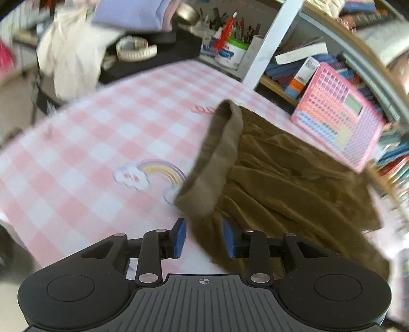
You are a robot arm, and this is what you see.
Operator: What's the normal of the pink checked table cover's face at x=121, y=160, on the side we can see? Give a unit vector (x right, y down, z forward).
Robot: (0.35, -0.62, -0.70)
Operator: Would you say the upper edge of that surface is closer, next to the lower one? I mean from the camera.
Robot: no
